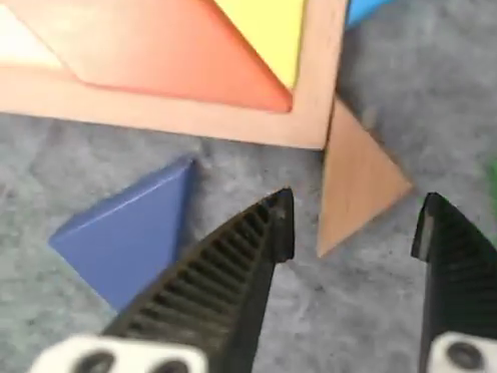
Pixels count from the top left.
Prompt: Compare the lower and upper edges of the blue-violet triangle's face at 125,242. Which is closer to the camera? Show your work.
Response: Normal (right, down, forward): (-0.13, 0.47, -0.88)
Result: upper

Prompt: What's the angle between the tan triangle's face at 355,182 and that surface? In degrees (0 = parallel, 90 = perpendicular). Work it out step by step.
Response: Normal (right, down, forward): (0.03, 0.49, -0.87)
Other normal: (-0.13, 0.47, -0.88)
Result: 9 deg

